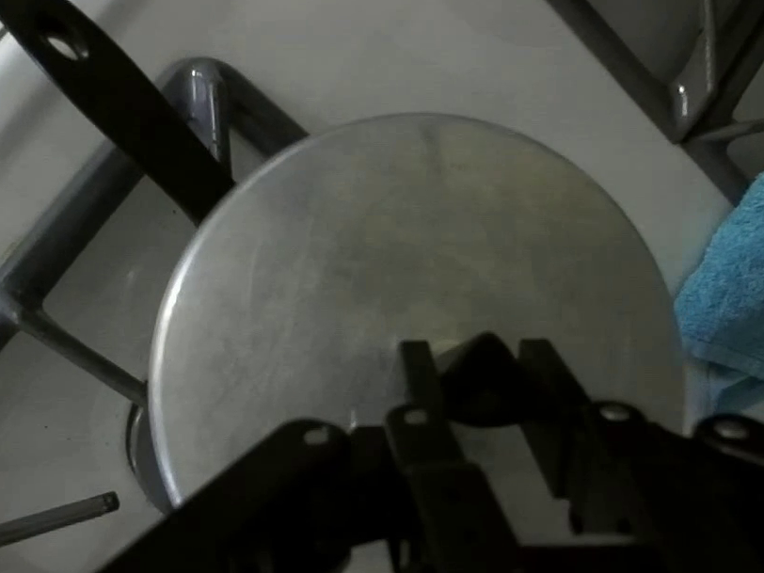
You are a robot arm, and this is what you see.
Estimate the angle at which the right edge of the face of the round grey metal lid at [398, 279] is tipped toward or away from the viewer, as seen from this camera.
away by 17 degrees
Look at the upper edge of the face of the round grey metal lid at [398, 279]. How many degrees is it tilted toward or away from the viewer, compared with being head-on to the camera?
away by 7 degrees
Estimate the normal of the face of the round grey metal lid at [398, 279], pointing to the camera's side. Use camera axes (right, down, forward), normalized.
x=0.28, y=-0.11, z=-0.95
